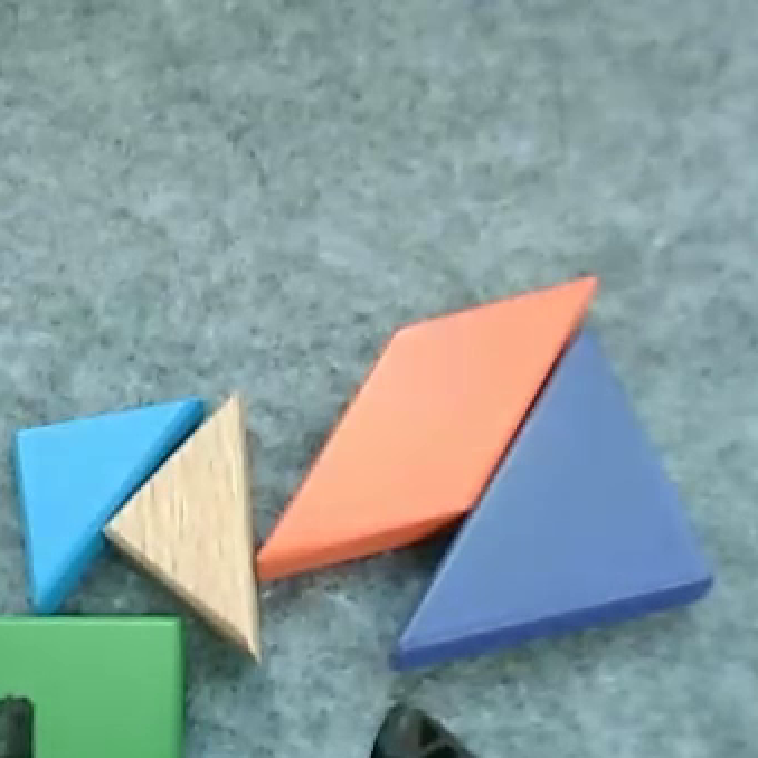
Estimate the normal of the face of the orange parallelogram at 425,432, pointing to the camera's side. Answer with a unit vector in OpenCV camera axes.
x=0.04, y=-0.53, z=-0.85
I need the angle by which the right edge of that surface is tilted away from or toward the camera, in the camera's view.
away from the camera by 5°
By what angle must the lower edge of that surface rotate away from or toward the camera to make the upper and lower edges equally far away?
turn it away from the camera by 29°
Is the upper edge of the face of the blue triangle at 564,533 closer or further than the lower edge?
further
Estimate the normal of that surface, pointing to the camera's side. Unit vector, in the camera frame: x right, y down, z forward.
x=0.02, y=-0.54, z=-0.84
